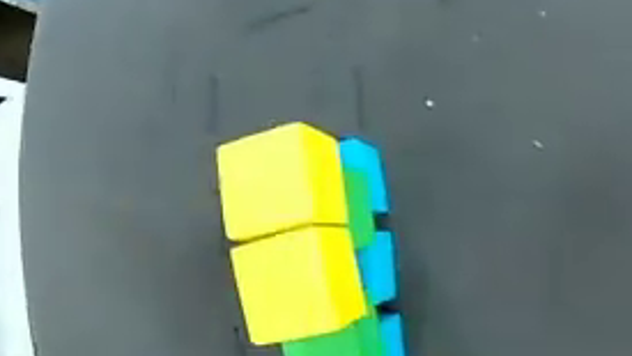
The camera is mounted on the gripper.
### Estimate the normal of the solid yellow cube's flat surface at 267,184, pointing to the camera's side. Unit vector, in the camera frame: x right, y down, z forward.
(-0.38, -0.12, -0.92)

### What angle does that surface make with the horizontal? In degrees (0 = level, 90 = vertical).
2 degrees

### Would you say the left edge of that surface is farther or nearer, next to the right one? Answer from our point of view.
Farther

